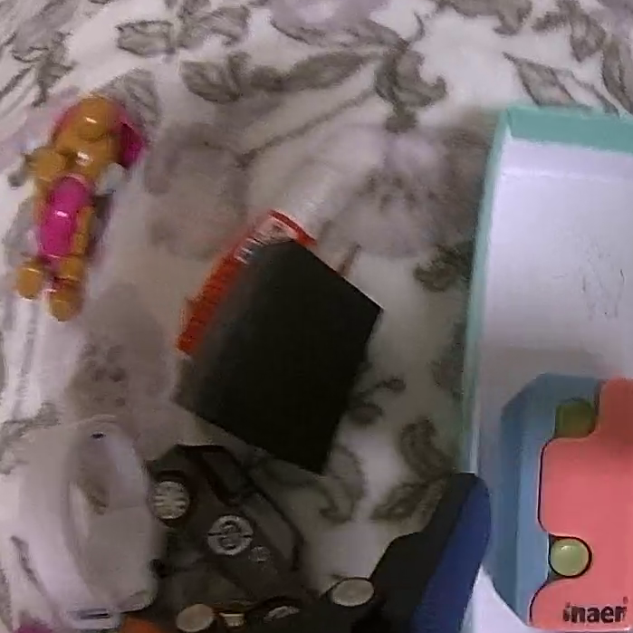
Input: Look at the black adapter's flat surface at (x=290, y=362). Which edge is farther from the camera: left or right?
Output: the right edge
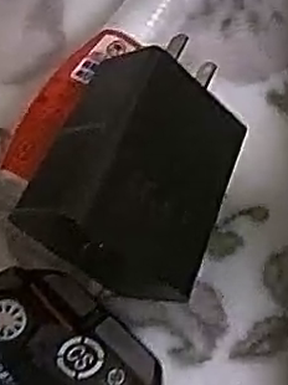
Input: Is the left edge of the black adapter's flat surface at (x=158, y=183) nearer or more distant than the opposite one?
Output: nearer
